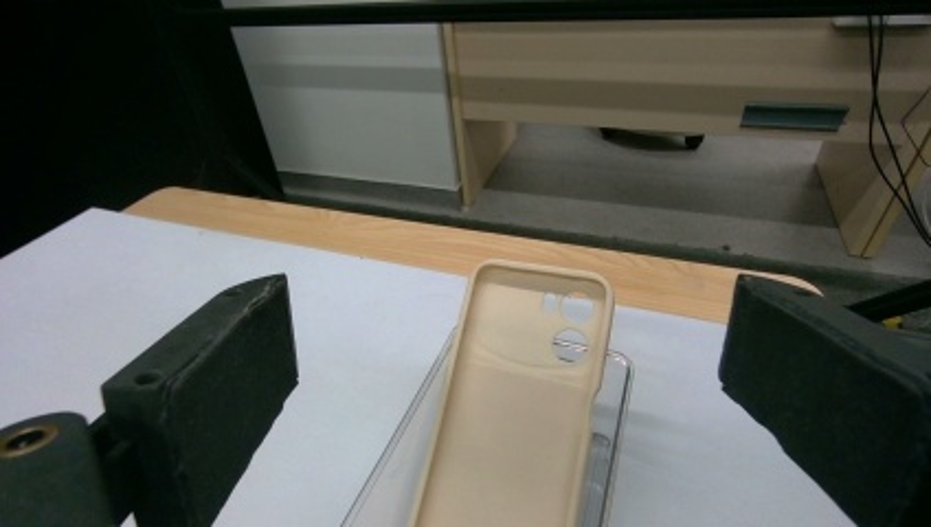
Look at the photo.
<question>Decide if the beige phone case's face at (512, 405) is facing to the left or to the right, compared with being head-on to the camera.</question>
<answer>Left.</answer>
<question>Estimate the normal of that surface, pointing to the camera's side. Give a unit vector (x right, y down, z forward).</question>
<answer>(-0.24, -0.36, -0.90)</answer>
